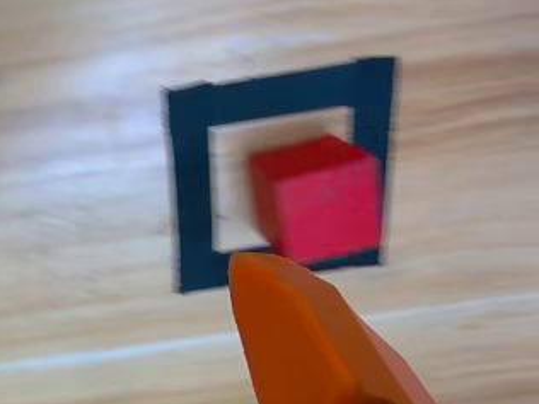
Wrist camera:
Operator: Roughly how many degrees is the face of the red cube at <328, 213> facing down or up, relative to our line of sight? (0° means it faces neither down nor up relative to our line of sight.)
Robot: 18 deg down.
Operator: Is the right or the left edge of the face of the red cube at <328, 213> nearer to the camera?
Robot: Left.
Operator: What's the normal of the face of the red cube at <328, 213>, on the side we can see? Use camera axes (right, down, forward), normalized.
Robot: x=0.31, y=0.27, z=-0.91
